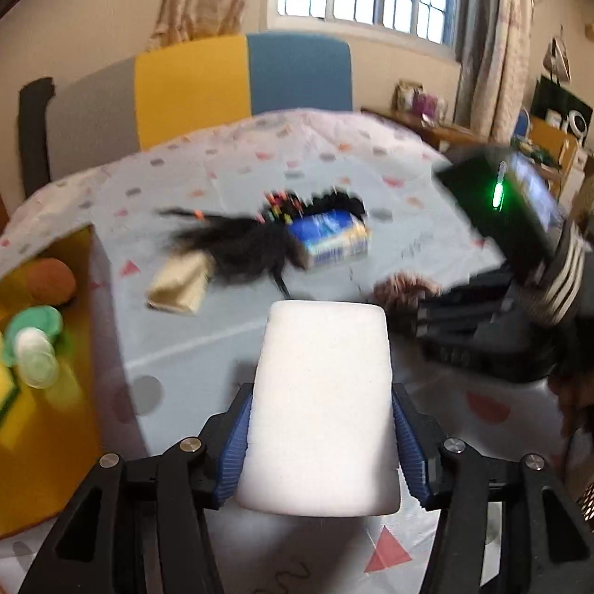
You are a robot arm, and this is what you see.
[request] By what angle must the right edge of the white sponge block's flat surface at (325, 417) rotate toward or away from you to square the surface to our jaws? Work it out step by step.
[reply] Normal (right, down, forward): [-0.03, -0.67, -0.74]
Line between the fingertips: [1.00, 0.00, -0.07]
Result: turn it 1 deg toward me
